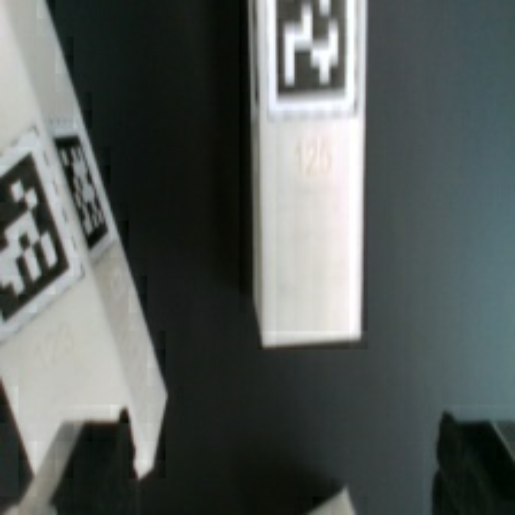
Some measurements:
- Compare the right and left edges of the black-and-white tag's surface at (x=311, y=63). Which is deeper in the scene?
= Right.
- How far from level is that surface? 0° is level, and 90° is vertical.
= 2 deg.
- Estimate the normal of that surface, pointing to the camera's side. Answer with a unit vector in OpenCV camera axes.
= x=0.08, y=0.23, z=-0.97
